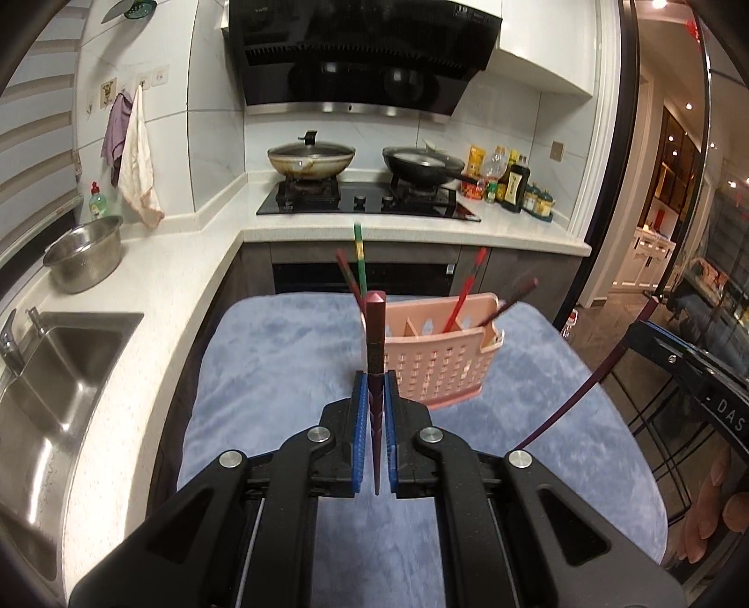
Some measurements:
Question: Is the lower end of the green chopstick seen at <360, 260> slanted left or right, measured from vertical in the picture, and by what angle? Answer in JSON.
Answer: {"direction": "right", "degrees": 6}

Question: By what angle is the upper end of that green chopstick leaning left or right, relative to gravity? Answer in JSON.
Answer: {"direction": "left", "degrees": 8}

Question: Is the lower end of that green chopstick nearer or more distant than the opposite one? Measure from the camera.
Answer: more distant

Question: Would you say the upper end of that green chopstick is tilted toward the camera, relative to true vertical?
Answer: nope

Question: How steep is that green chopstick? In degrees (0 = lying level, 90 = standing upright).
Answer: 71°

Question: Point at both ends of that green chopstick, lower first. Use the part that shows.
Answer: <364, 297> and <357, 223>

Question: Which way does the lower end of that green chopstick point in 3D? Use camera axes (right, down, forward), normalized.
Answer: x=0.09, y=0.94, z=0.32

